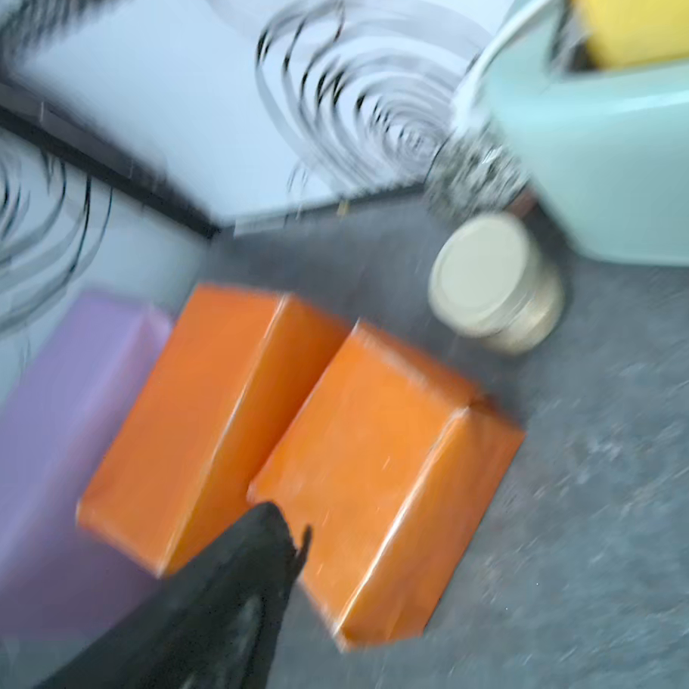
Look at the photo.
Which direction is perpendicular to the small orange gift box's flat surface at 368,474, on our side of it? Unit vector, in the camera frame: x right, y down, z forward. [-0.70, -0.35, -0.62]
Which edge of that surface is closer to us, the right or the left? The right edge
